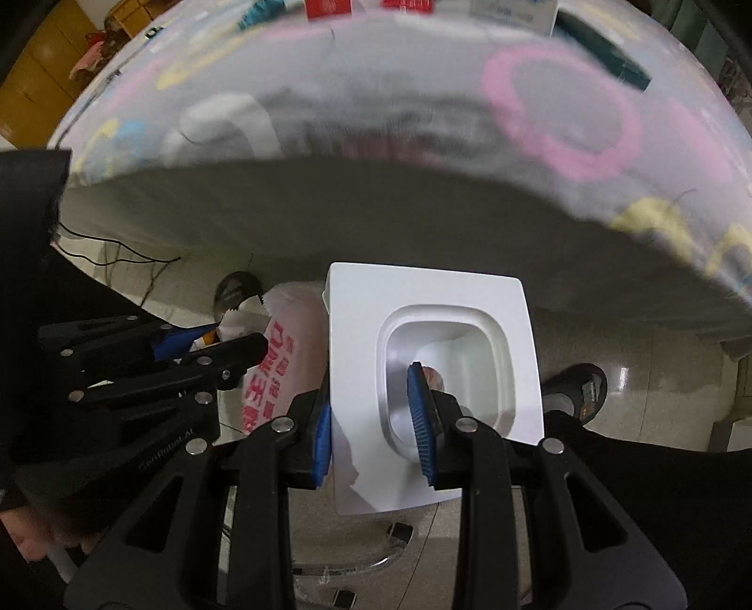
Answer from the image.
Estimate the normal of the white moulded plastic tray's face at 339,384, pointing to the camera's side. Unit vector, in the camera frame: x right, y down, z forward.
[0.18, -0.35, -0.92]

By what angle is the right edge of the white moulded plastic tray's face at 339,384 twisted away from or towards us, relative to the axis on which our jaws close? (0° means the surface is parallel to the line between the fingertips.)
away from us by 10°

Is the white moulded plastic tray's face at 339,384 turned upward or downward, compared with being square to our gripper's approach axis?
upward

